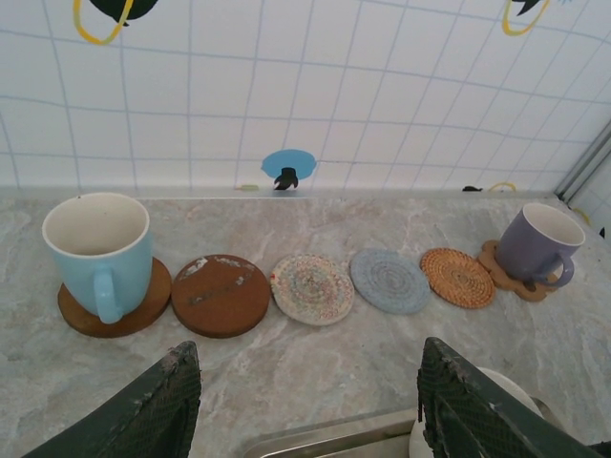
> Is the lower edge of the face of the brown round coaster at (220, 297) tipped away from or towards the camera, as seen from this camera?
Towards the camera
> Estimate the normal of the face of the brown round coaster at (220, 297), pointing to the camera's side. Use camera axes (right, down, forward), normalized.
[0.20, -0.72, -0.66]
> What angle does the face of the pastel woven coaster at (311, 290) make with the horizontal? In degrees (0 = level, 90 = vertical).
1°
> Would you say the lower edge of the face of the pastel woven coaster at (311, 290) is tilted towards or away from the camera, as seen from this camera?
Towards the camera
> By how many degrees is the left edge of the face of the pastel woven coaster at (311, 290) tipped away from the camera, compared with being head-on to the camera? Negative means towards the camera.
-16
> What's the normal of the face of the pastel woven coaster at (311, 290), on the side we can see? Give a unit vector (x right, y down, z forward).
[0.21, -0.72, -0.66]
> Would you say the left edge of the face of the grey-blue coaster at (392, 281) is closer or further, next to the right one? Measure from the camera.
Closer
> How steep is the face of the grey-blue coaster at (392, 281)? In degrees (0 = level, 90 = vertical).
1°
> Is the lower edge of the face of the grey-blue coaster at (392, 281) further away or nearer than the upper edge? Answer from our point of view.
Nearer
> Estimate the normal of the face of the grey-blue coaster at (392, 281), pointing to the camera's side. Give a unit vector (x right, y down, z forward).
[0.19, -0.72, -0.67]
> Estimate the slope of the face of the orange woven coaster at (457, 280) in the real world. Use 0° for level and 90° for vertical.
1°
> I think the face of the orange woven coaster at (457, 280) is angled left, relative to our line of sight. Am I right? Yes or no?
No
